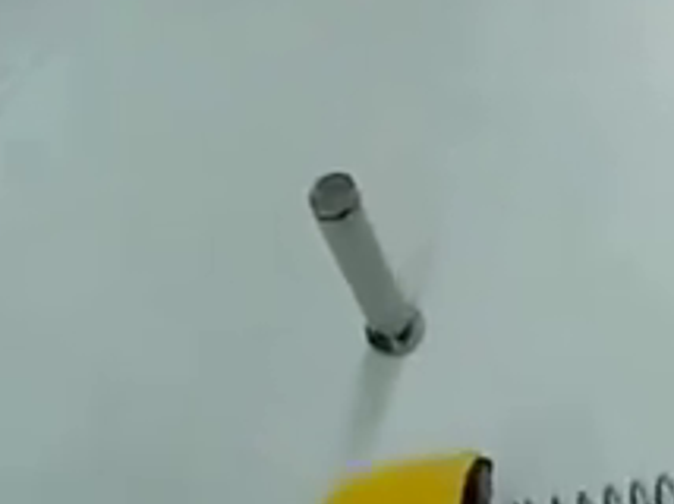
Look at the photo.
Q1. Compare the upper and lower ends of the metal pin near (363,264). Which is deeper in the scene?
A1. the lower end

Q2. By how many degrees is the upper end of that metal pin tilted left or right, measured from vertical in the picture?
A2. 25° left

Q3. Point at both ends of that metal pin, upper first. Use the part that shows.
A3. (323,174) and (408,352)

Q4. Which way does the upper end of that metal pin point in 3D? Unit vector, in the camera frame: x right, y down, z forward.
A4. (-0.31, -0.60, -0.74)

